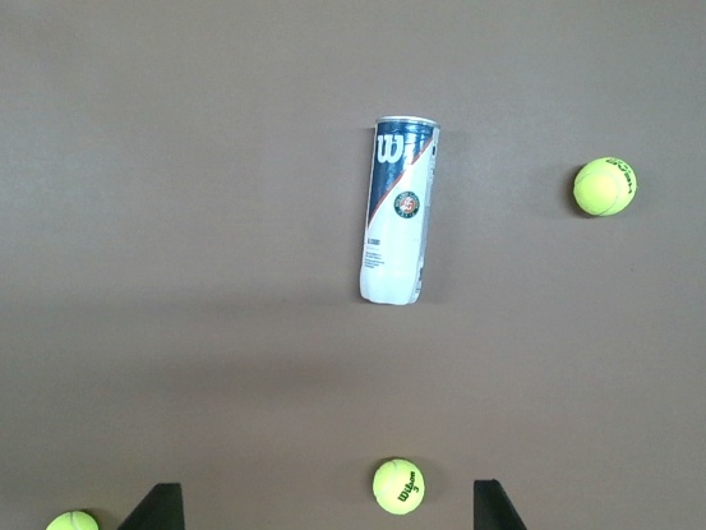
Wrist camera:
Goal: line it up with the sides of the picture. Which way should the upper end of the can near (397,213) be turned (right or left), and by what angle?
turn it 6° left

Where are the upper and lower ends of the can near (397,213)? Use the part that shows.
(407,116) and (387,303)

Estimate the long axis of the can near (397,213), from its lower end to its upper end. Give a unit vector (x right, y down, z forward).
x=0.09, y=-0.99, z=-0.11

